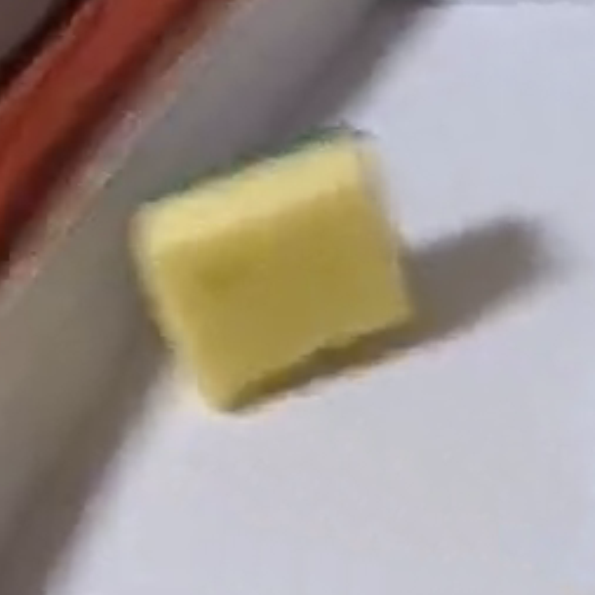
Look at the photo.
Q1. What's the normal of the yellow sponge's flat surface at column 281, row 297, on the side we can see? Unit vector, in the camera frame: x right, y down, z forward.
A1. x=-0.03, y=0.47, z=-0.88

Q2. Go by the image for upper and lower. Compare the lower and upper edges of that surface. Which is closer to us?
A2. upper

